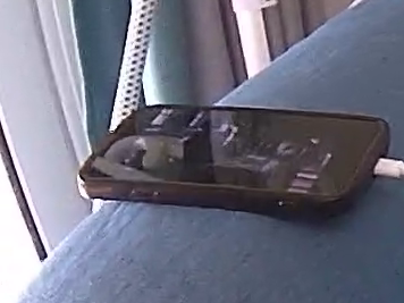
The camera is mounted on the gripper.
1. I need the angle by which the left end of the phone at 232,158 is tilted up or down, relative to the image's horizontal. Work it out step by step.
Ends: left 82,154; right 385,169
Result: Up by 3 degrees
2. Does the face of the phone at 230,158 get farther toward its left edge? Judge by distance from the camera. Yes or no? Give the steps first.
Normal (right, down, forward): [-0.17, -0.85, -0.50]
Result: Yes
